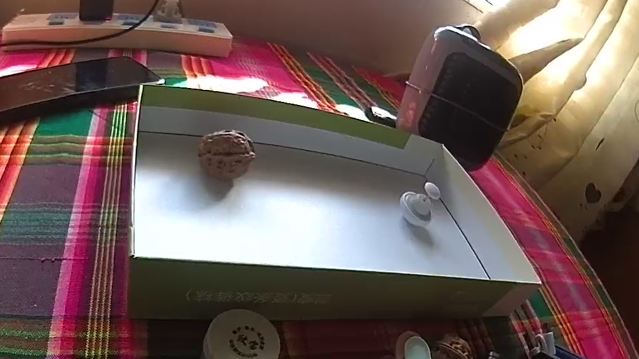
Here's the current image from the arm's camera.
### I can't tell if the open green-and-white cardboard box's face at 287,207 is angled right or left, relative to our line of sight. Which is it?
right

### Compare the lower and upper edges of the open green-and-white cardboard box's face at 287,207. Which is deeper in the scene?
upper

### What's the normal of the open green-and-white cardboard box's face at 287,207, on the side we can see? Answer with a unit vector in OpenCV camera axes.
[0.38, -0.77, -0.51]

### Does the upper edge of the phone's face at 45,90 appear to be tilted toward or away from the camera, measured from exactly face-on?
away

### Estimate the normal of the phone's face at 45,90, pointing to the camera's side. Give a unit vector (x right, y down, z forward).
[0.37, -0.79, -0.49]

